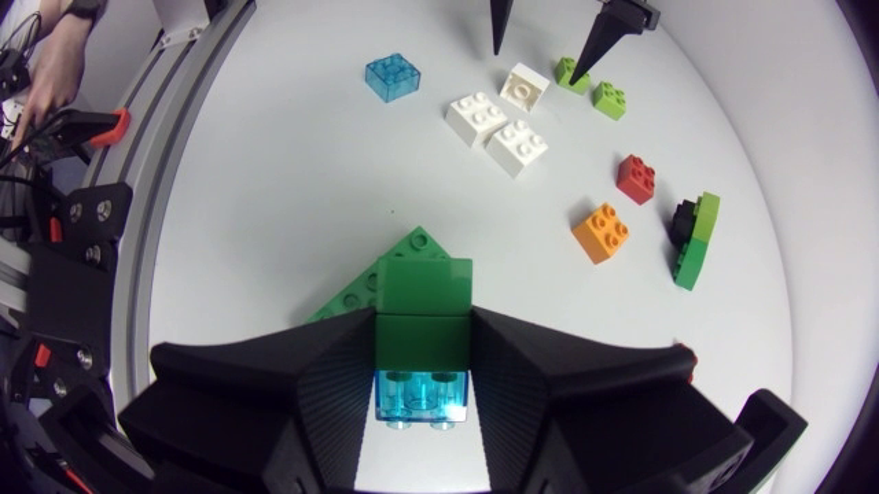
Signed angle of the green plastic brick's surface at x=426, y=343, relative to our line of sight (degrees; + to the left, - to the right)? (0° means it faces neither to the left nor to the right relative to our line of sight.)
-1
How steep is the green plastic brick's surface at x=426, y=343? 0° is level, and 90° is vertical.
13°
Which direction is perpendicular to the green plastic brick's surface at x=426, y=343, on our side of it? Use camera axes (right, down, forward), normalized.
x=0.05, y=-0.15, z=-0.99
